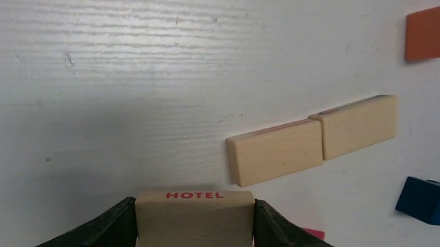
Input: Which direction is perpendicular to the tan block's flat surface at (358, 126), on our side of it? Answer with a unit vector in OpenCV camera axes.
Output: x=0.33, y=0.12, z=-0.94
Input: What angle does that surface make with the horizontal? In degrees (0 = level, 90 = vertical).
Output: 1 degree
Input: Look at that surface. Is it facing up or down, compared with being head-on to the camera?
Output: down
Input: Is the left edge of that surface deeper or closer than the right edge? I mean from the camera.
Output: closer
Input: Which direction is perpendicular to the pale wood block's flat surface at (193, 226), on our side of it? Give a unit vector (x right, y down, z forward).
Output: x=0.03, y=0.17, z=-0.99
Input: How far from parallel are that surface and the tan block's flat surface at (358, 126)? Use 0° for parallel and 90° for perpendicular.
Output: 18 degrees
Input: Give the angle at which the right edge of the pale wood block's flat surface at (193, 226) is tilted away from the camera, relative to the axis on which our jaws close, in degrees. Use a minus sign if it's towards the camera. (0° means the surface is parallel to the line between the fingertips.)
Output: -1
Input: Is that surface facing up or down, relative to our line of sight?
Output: down
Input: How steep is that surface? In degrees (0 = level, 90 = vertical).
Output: 18 degrees
